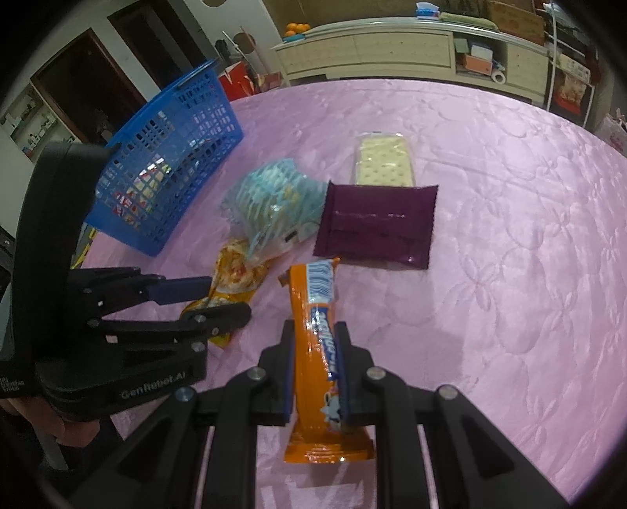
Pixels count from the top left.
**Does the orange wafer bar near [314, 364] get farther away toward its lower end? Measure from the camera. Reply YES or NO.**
NO

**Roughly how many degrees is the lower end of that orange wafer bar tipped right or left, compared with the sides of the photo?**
4° right

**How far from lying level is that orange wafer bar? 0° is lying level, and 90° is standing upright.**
4°

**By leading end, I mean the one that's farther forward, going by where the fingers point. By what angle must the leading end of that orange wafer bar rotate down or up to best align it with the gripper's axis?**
turn it 43° down

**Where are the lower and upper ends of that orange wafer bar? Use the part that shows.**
[321, 465] and [308, 260]

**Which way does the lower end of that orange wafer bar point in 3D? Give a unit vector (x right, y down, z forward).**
[0.06, 0.82, -0.58]

